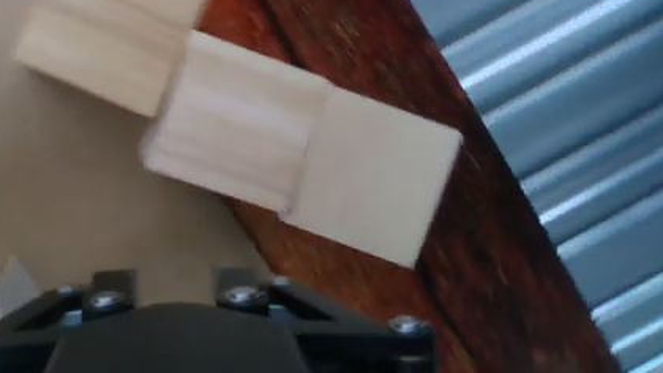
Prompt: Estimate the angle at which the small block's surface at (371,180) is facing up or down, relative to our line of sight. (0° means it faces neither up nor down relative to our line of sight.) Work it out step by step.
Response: Normal (right, down, forward): x=0.24, y=0.21, z=-0.95
Result: 12° down

